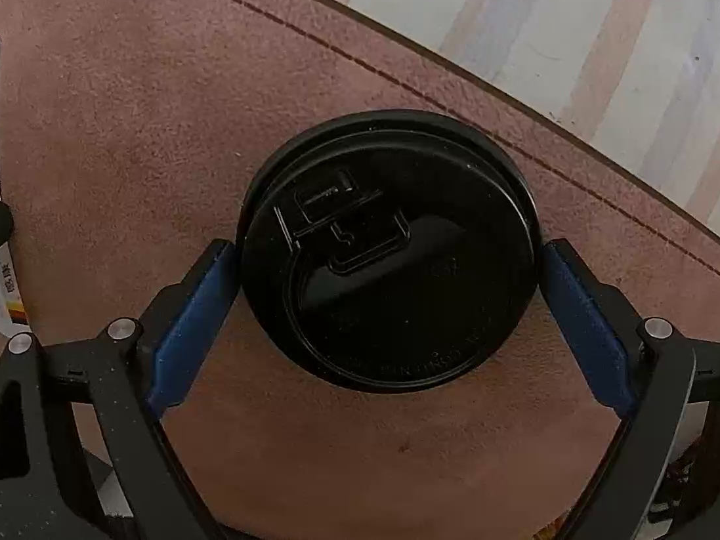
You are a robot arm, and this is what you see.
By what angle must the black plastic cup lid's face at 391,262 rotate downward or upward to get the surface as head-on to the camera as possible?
Turn it 25 degrees upward.

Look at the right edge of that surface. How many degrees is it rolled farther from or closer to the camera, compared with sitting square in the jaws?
2 degrees farther from the camera.

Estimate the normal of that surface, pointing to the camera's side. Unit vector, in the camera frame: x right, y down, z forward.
(-0.03, 0.44, -0.90)

